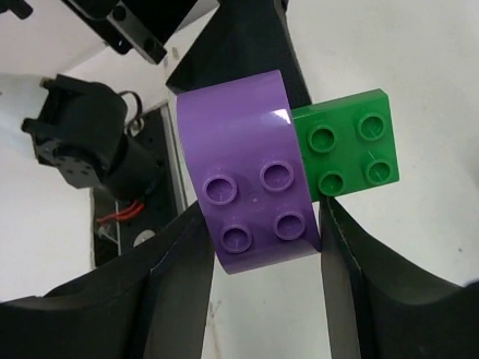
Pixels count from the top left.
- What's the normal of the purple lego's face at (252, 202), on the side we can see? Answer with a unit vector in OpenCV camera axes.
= x=0.00, y=0.47, z=-0.88
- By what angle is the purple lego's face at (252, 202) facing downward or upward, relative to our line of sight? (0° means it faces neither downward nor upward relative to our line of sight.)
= Down by 31 degrees.
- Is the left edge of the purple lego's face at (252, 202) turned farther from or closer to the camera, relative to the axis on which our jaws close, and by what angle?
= Closer by 5 degrees.
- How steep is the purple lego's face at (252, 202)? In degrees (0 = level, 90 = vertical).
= 62 degrees.
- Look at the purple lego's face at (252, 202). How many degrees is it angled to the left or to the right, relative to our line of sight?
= Right by 2 degrees.
